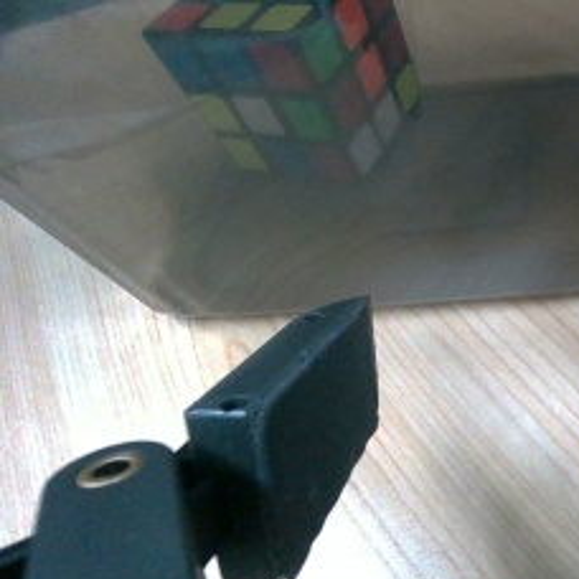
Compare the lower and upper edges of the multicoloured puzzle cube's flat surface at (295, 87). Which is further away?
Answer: lower
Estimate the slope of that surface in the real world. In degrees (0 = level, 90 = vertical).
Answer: 85°
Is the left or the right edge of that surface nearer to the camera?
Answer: right
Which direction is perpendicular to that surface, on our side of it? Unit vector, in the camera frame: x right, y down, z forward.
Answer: [-0.18, 0.82, -0.54]
